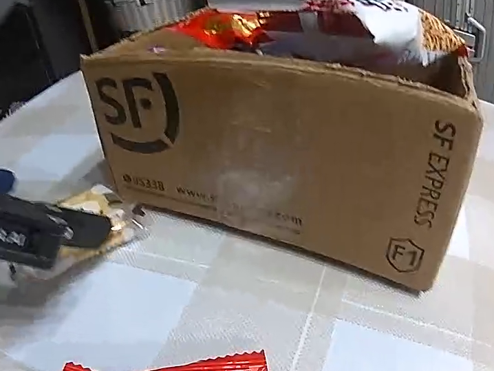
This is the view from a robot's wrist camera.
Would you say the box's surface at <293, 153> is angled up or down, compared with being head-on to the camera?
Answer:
Down
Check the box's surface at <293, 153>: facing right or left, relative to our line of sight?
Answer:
Left
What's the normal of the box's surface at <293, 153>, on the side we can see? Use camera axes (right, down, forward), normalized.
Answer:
x=-0.43, y=0.51, z=-0.75
